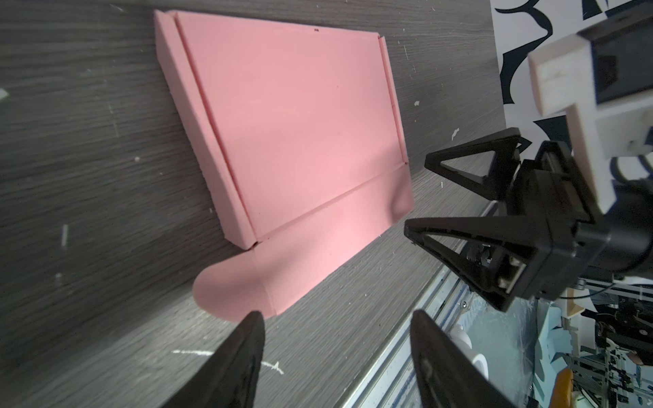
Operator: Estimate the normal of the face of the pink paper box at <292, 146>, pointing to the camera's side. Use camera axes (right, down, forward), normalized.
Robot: x=0.61, y=0.01, z=-0.79
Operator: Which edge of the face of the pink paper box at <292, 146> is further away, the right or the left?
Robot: right
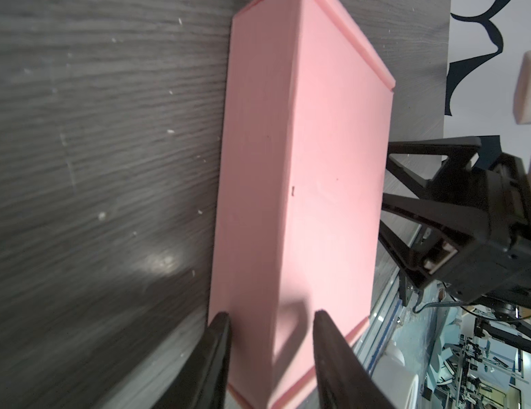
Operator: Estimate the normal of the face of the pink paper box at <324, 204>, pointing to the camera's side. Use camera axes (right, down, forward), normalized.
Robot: x=0.70, y=0.10, z=-0.71
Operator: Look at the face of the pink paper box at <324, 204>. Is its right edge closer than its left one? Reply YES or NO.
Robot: NO
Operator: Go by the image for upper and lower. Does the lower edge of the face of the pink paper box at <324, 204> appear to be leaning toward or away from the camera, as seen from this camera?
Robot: away
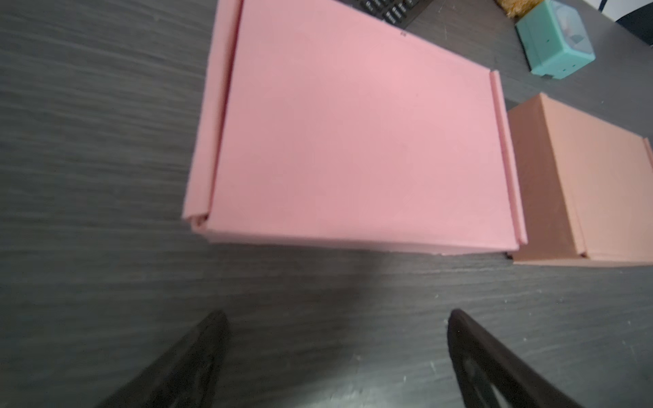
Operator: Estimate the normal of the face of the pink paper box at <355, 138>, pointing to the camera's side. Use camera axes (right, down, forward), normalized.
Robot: x=0.32, y=-0.19, z=-0.93
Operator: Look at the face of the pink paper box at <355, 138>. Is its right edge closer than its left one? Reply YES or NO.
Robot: NO
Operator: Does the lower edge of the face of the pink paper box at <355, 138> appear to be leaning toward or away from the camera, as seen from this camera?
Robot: toward
